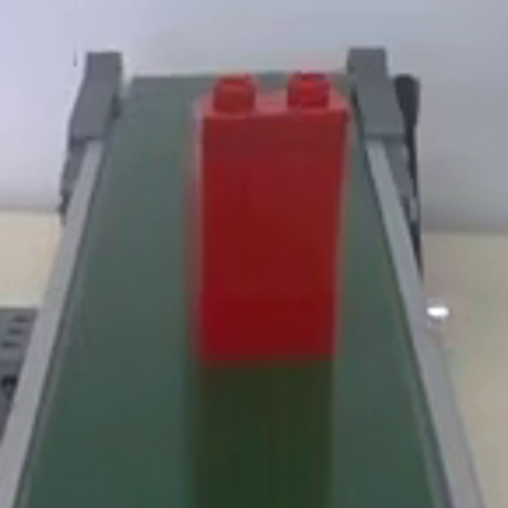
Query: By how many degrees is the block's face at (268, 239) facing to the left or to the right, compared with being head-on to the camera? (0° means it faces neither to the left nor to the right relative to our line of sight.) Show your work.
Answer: Normal (right, down, forward): x=0.07, y=0.35, z=-0.93
Result: to the right by 5 degrees
